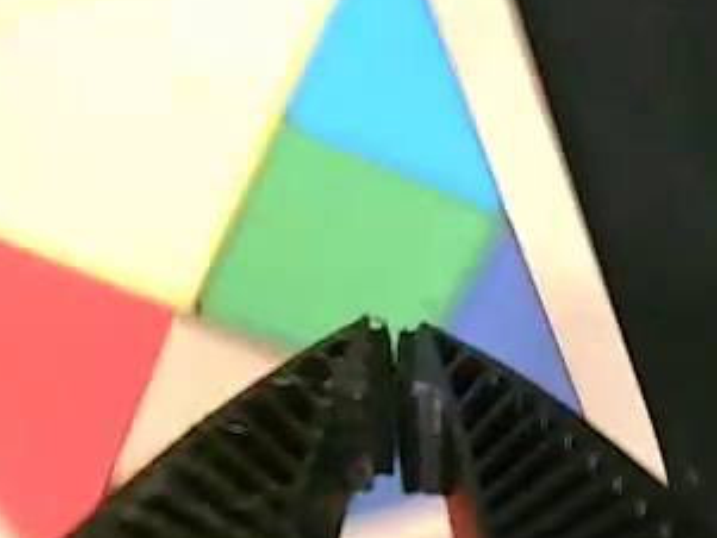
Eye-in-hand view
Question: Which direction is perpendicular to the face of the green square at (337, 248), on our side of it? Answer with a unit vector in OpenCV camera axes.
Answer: x=-0.05, y=0.47, z=-0.88

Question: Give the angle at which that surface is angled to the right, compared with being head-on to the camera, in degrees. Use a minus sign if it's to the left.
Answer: -5

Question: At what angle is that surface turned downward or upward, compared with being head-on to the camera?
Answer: Down by 27°.

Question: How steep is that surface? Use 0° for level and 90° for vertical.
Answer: 1°.

